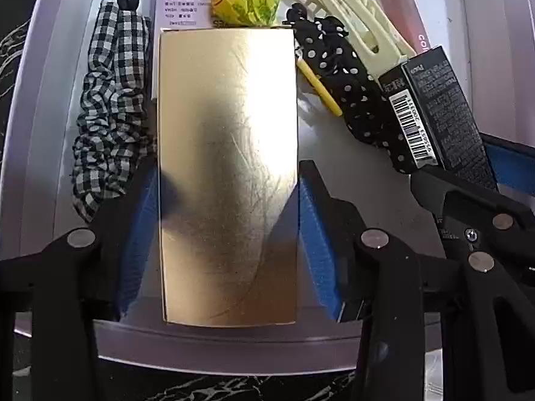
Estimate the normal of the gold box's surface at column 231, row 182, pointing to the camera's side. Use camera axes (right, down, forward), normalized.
x=0.11, y=0.11, z=-0.99
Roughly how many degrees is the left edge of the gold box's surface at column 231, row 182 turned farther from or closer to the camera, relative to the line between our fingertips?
1° farther
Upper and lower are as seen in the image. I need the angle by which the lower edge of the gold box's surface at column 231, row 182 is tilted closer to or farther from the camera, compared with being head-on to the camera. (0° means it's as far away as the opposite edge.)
4° farther
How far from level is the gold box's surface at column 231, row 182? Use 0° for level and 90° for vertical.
5°
